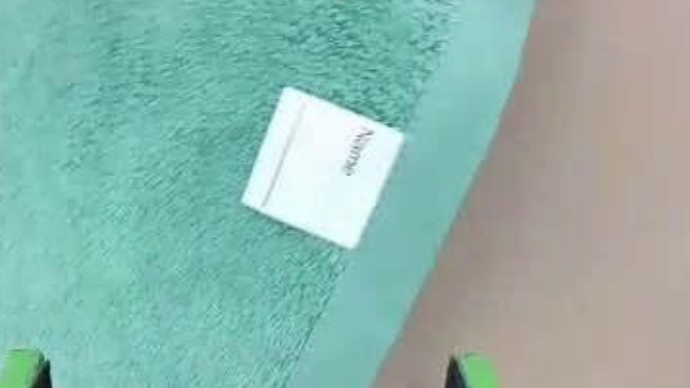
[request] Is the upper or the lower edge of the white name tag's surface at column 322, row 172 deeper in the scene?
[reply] the lower edge
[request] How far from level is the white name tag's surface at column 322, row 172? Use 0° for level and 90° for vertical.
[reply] 0°
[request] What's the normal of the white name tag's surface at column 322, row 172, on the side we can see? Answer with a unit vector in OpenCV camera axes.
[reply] [0.00, 0.27, -0.96]
